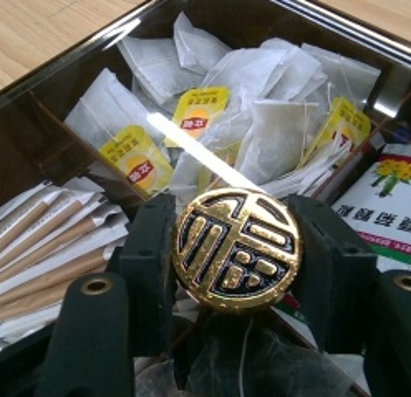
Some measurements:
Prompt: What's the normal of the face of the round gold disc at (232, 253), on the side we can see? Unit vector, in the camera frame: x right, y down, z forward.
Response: (-0.10, -0.47, -0.88)

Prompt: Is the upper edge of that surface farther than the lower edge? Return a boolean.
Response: True

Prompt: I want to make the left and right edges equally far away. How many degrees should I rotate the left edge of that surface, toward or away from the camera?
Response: Turn it 2 deg toward the camera

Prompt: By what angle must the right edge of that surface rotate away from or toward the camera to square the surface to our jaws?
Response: Turn it 7 deg away from the camera

